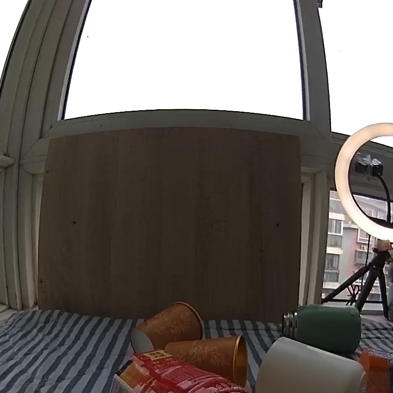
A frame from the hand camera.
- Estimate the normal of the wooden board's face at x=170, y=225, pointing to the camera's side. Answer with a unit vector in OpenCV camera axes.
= x=-0.01, y=-0.22, z=-0.97
